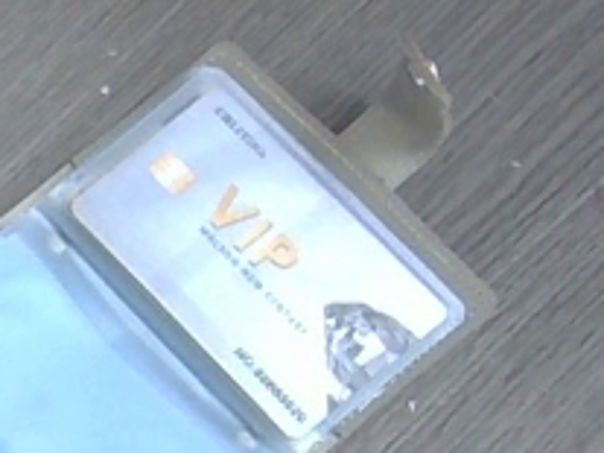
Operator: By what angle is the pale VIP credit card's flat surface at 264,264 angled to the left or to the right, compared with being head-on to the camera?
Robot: 26 degrees right.
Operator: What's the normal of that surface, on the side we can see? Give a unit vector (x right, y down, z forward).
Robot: (0.42, -0.39, -0.82)
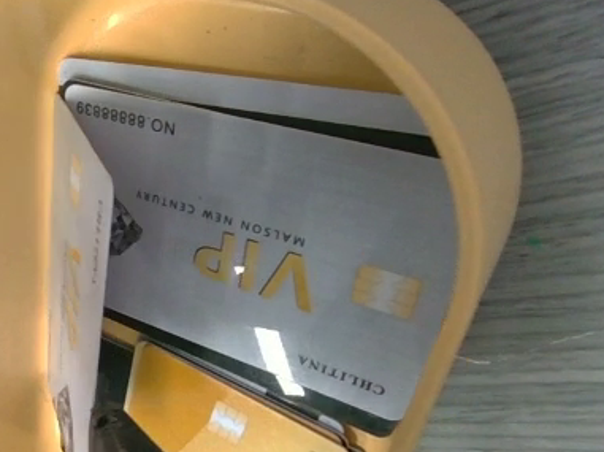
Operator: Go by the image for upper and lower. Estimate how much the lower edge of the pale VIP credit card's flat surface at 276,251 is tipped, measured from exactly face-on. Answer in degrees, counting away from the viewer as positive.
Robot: 20
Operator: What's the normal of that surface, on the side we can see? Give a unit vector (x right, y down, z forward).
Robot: (-0.33, 0.29, -0.90)
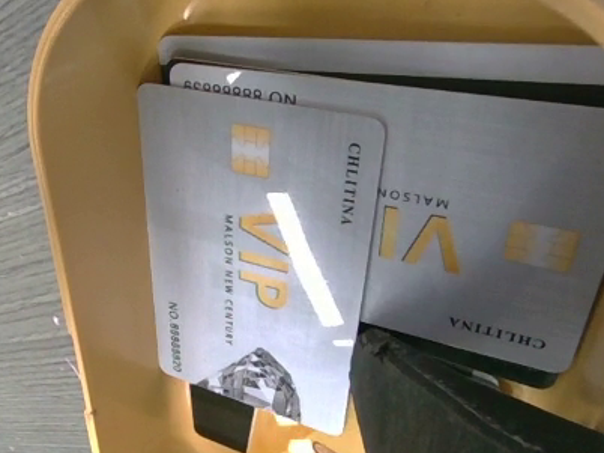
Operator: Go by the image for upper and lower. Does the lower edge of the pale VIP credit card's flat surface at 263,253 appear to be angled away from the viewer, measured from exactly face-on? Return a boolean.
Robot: True
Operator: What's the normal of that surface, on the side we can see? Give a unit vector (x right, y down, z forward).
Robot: (-0.34, 0.48, -0.81)
